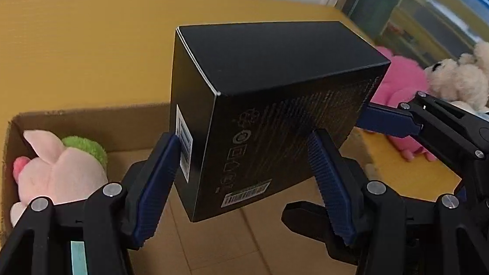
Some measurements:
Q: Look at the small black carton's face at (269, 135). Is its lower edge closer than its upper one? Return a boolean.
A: false
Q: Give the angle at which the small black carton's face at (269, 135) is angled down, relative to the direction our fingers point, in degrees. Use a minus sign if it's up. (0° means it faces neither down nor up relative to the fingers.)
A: 22
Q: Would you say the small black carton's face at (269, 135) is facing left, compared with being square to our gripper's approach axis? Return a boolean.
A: false
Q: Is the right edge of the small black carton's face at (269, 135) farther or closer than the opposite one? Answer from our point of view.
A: farther
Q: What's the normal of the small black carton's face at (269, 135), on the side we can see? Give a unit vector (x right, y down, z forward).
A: x=0.43, y=0.72, z=-0.55
